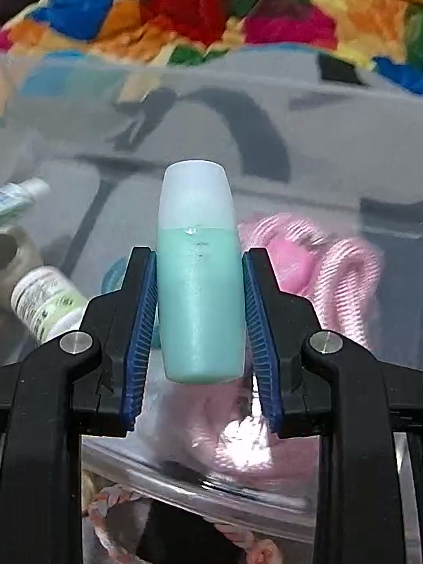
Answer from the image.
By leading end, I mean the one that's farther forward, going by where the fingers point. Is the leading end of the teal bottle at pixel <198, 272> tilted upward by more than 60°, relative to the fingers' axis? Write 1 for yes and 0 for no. 0
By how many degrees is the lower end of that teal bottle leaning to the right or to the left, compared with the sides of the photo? 3° right
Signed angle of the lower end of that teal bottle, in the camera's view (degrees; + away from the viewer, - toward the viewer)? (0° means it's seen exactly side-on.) -25
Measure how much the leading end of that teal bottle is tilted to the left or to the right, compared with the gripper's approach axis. 3° left
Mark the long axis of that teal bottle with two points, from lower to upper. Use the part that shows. <204, 384> and <192, 159>
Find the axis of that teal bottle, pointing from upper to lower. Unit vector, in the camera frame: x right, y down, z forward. x=0.06, y=0.93, z=-0.37
